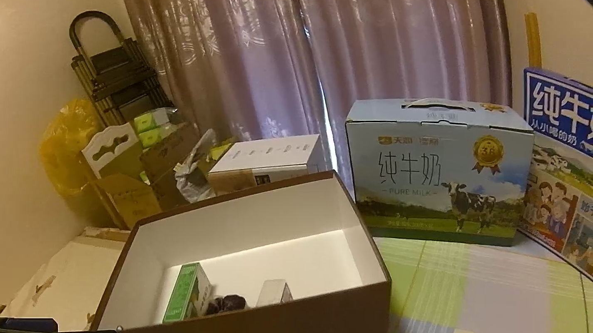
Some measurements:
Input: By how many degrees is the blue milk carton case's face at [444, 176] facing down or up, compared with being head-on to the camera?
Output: Down by 28 degrees
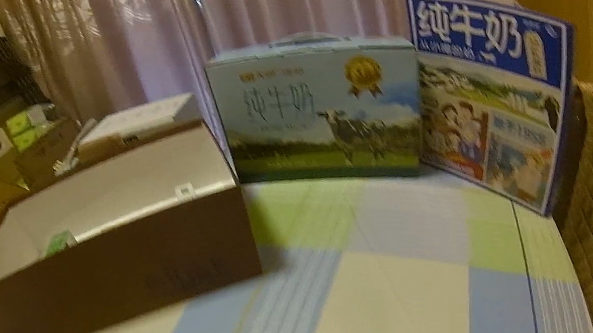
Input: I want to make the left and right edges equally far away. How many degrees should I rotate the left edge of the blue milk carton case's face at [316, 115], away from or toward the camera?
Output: Turn it toward the camera by 2 degrees
